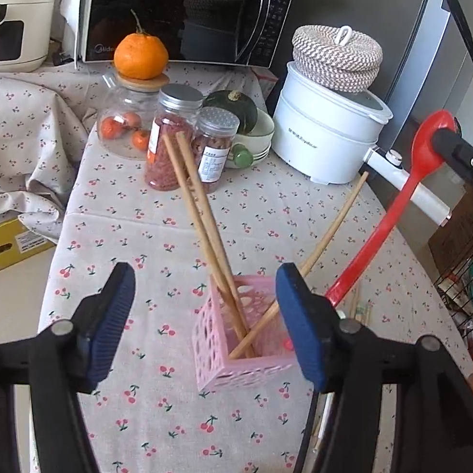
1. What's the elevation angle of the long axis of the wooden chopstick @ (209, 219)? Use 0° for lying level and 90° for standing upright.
54 degrees
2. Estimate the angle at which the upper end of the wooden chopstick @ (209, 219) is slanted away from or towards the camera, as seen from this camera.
towards the camera by 28 degrees
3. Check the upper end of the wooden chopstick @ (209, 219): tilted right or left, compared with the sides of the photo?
left
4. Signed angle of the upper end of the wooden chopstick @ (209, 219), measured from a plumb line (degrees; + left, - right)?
35
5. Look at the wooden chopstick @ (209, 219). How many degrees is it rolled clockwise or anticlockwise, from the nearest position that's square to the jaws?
anticlockwise by 18 degrees
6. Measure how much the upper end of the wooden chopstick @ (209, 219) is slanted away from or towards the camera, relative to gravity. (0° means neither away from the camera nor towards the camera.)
away from the camera by 11 degrees
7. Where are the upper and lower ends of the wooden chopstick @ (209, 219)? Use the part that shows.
(179, 131) and (239, 307)
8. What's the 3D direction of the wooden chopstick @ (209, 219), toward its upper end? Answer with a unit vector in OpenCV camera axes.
(-0.25, -0.83, -0.49)
